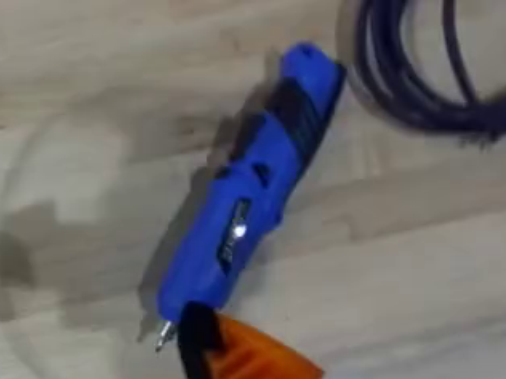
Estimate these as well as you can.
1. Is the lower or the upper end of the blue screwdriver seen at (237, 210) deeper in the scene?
Upper
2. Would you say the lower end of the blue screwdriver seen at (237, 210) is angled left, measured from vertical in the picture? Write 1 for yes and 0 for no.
1
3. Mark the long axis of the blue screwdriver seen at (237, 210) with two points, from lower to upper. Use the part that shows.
(151, 345) and (335, 54)
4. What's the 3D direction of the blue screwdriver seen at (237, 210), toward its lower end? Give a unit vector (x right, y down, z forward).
(-0.50, 0.85, -0.20)
